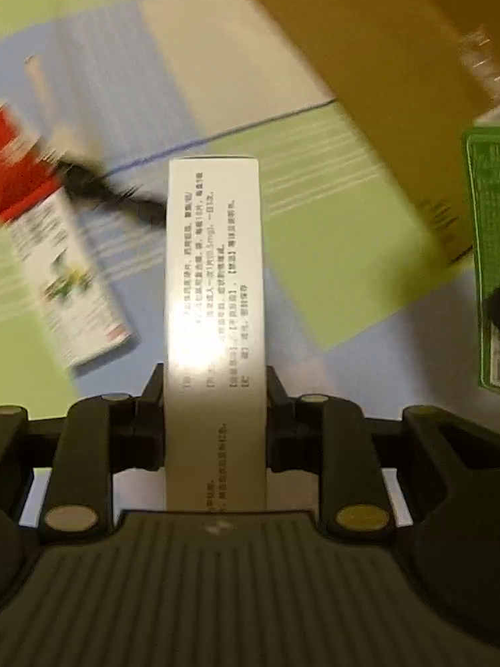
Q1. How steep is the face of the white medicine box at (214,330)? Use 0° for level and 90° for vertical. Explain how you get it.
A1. Normal (right, down, forward): (0.06, -0.07, -1.00)
Up: (0.19, -0.24, -0.95)
Result: 13 deg

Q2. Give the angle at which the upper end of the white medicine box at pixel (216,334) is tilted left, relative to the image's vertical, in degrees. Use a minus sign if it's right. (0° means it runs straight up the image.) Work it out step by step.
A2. Ends: upper (214,155); lower (217,511)
Result: 0

